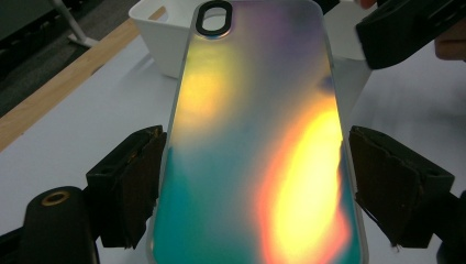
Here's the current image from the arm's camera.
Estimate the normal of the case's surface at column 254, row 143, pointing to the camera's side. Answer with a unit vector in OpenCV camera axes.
x=0.00, y=-0.44, z=-0.90
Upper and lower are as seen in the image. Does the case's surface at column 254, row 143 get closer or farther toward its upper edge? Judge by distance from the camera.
Farther
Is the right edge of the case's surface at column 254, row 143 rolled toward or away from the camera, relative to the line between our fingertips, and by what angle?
0 degrees
